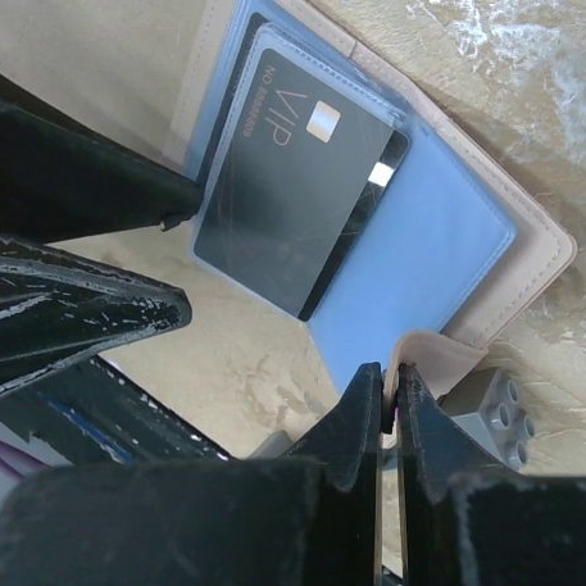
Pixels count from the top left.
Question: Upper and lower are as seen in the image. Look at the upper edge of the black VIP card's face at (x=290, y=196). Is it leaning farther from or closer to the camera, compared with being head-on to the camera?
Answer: Closer.

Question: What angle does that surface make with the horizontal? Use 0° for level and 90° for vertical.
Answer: 3 deg.

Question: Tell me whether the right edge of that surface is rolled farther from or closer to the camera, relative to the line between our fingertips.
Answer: Closer.

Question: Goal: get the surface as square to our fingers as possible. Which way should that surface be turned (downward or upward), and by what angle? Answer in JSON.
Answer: {"turn": "down", "degrees": 23}

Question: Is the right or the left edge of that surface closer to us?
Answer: The right edge.

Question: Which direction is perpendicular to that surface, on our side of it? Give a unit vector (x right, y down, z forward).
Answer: (-0.52, 0.39, -0.76)

